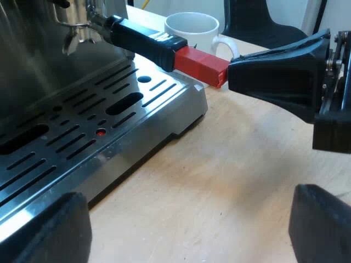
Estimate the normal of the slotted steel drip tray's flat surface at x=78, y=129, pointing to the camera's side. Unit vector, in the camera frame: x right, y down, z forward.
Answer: [0.02, -0.77, -0.64]
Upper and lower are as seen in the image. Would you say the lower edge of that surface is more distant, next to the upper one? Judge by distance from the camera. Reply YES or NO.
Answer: NO
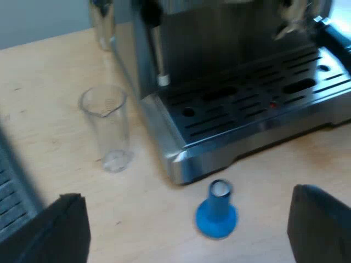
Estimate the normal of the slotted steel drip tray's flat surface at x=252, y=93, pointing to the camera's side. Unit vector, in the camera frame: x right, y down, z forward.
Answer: [-0.04, -0.67, -0.74]
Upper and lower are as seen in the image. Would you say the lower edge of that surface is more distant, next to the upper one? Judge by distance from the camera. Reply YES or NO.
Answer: NO
